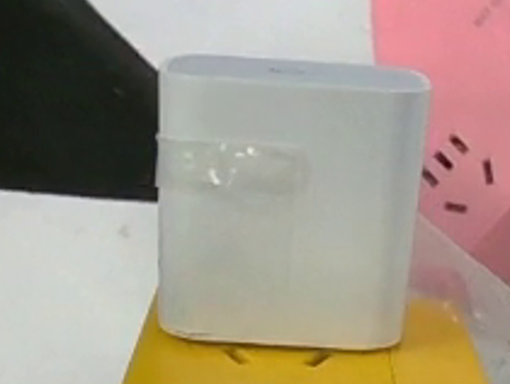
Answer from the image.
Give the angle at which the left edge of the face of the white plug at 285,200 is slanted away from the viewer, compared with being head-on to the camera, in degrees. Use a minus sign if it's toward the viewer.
4

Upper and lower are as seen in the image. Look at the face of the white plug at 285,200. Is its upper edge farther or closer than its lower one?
closer

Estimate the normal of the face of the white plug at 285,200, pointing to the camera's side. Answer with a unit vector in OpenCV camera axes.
[-0.10, 0.18, -0.98]

